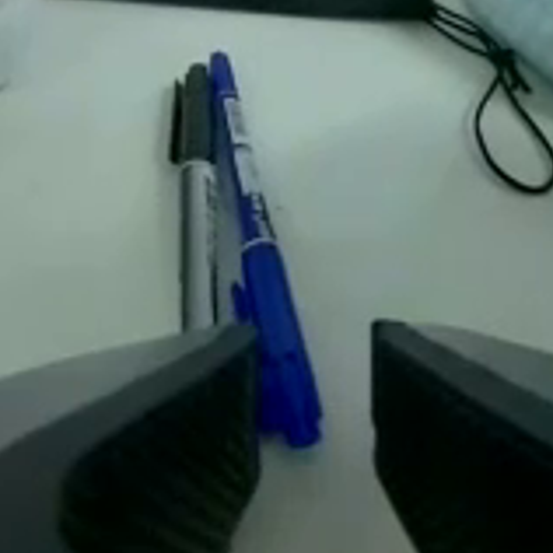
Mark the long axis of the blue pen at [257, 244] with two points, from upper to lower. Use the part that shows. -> [221, 53] and [302, 447]
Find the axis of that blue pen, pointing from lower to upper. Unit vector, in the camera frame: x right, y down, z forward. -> x=-0.20, y=-0.85, z=0.48
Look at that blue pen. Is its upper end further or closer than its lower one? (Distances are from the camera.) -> Further
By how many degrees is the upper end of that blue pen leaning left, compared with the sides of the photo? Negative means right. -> 12
